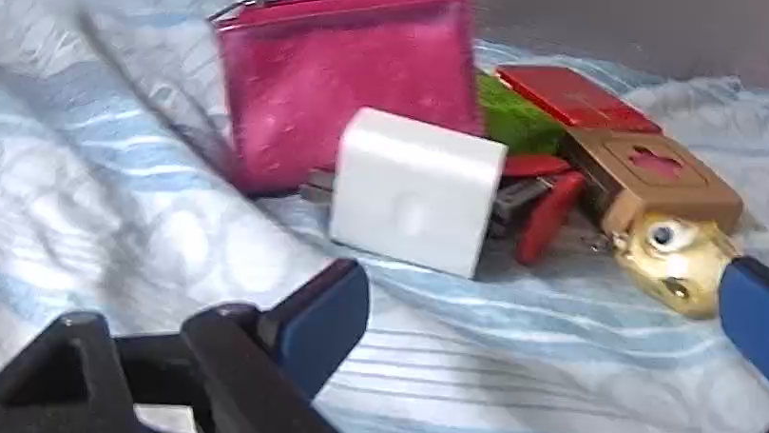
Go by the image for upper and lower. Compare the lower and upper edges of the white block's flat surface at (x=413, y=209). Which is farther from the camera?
The lower edge.
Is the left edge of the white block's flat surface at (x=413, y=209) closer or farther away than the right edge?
Farther away.
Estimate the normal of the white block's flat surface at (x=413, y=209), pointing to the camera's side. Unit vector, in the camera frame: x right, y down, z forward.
[-0.25, 0.46, -0.85]
